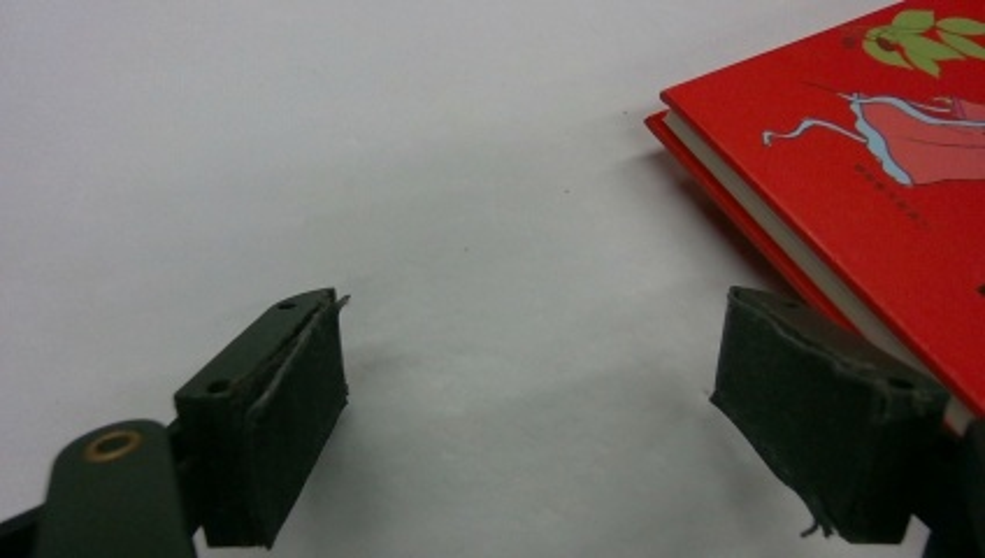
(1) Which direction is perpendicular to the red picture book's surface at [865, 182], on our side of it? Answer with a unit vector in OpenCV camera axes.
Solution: [0.03, -0.47, -0.88]
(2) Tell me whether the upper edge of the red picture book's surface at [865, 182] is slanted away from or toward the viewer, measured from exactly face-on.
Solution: Away.
